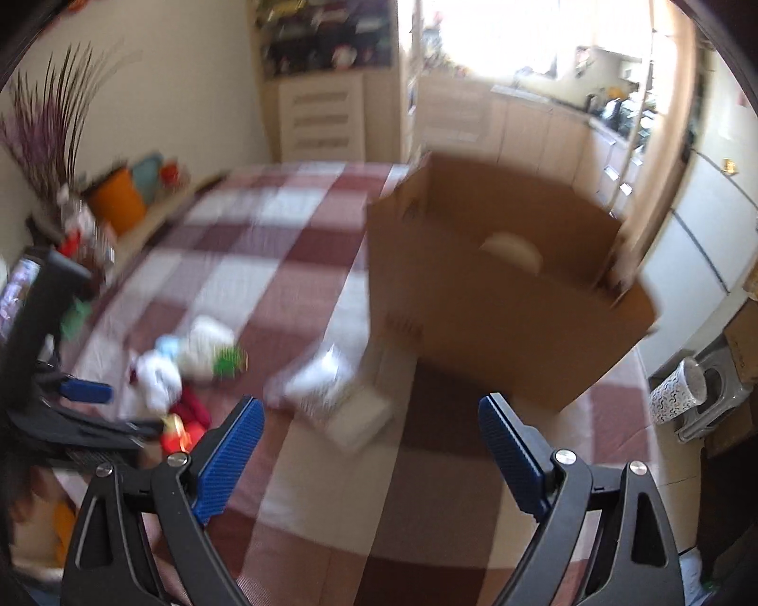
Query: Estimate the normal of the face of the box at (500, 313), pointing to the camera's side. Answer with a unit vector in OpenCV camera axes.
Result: (-0.46, 0.71, -0.53)
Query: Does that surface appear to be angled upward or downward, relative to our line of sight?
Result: Downward.
